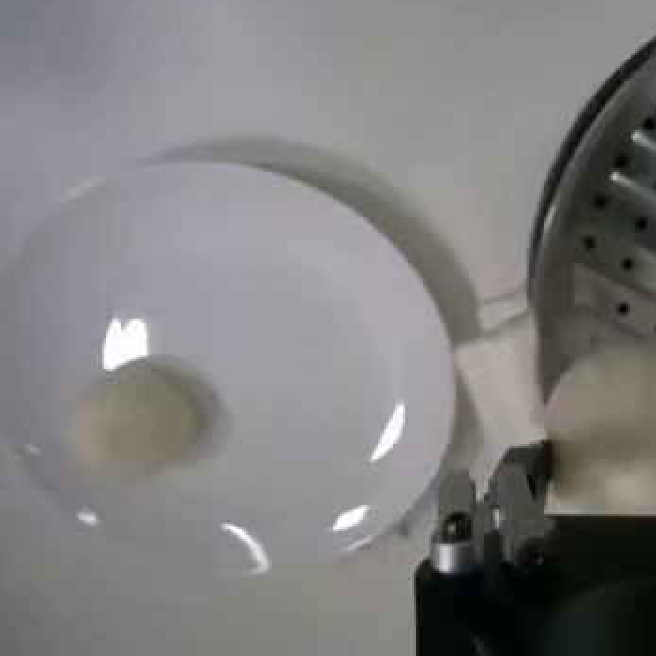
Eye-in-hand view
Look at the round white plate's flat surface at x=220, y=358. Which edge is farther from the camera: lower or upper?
lower
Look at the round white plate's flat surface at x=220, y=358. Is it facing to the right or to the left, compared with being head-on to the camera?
left
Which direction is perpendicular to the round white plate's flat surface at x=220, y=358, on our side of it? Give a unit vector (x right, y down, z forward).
[-0.28, 0.32, -0.91]
